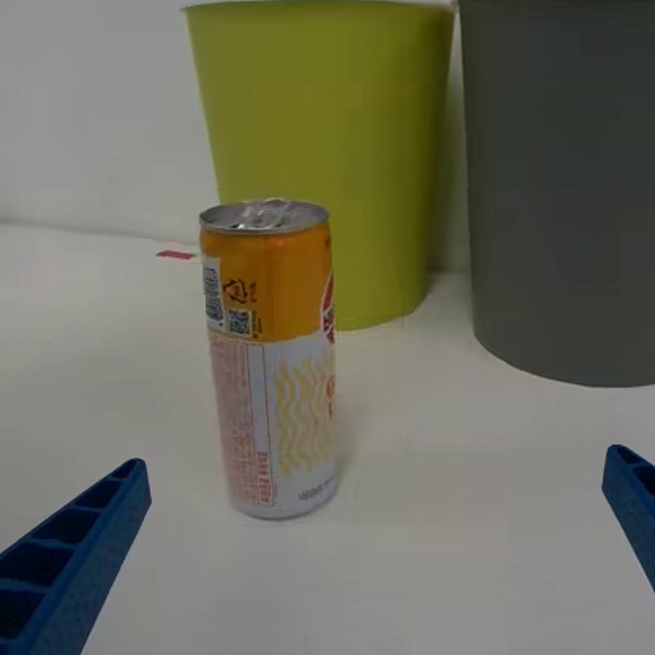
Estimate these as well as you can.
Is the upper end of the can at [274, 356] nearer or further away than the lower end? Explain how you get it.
Ends: upper [266, 200]; lower [282, 518]
Axis, lower to upper (right, down, forward): x=-0.02, y=-0.92, z=-0.38
Result: nearer

